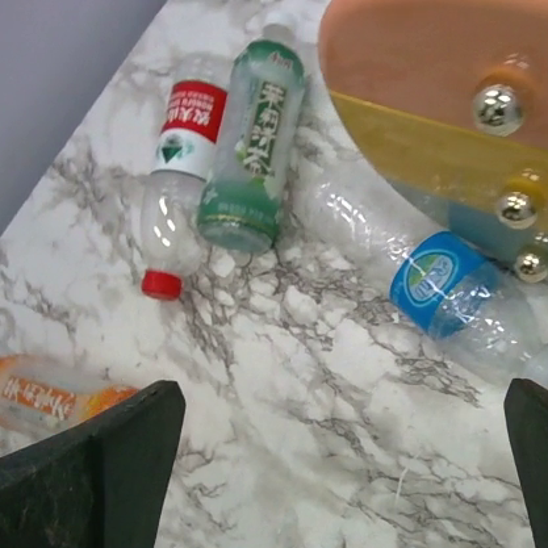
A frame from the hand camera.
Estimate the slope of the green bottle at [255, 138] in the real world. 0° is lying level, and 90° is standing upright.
0 degrees
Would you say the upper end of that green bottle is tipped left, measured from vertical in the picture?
No
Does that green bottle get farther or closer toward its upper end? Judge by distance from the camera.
Farther
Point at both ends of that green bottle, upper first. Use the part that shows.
[279, 16] and [233, 250]
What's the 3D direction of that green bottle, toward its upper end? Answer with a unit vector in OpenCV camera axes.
x=0.16, y=-0.94, z=0.31
